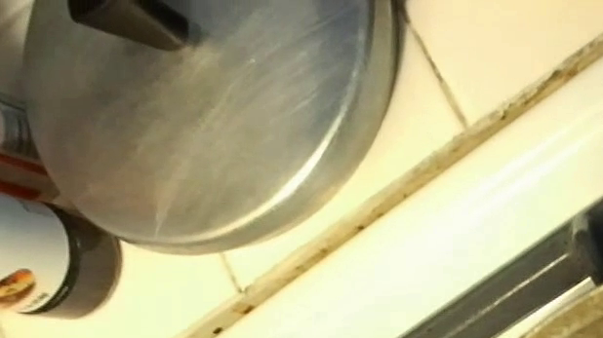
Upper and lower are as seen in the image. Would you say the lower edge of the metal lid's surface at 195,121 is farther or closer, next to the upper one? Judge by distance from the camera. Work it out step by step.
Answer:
Normal (right, down, forward): x=-0.60, y=-0.22, z=-0.77
Result: Closer.
